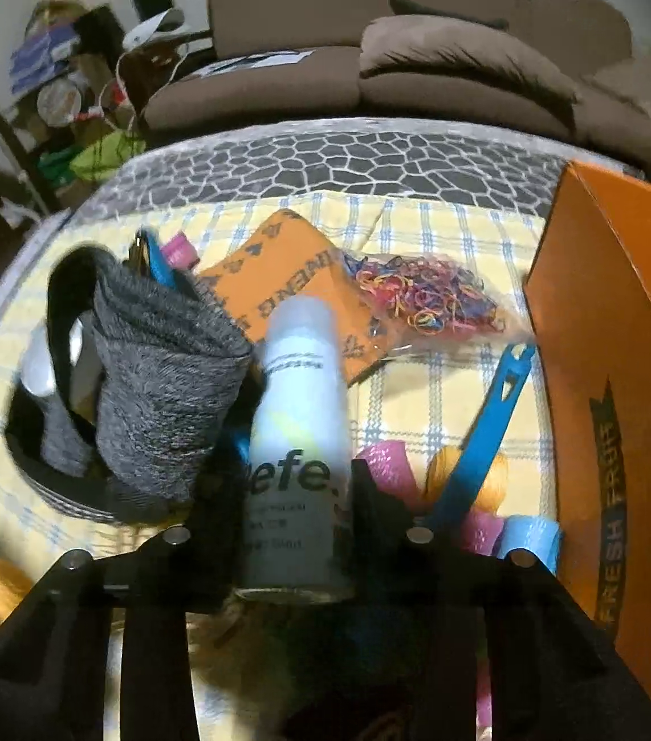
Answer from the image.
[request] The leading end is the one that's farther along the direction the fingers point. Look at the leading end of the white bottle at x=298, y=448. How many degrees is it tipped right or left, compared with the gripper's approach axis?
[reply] Right by 2°.
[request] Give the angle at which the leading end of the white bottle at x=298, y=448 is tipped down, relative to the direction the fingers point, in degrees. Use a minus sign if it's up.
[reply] -30
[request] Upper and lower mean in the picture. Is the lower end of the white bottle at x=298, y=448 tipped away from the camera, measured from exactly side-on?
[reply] No.
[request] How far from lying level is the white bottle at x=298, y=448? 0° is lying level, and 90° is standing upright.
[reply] 16°.
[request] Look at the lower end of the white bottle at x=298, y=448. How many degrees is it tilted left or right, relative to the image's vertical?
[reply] Left by 2°.
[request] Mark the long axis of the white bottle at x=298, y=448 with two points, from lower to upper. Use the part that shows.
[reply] x=292, y=599 and x=302, y=296
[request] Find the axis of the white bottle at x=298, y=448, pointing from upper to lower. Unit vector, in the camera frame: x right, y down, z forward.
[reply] [0.03, 0.69, -0.73]
